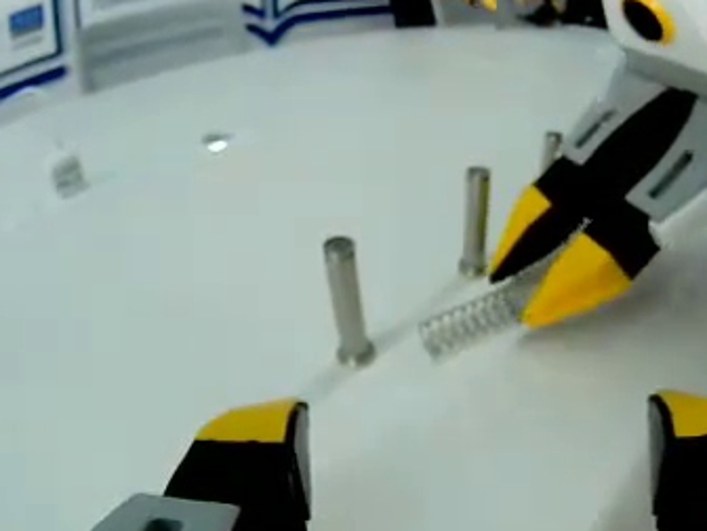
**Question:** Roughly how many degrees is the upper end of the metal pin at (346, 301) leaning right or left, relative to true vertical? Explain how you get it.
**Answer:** Ends: upper (336, 236); lower (358, 365)
Axis, lower to upper (right, down, forward): x=-0.10, y=-0.78, z=-0.61
Up: x=-0.10, y=-0.81, z=-0.58
Result: 0 degrees

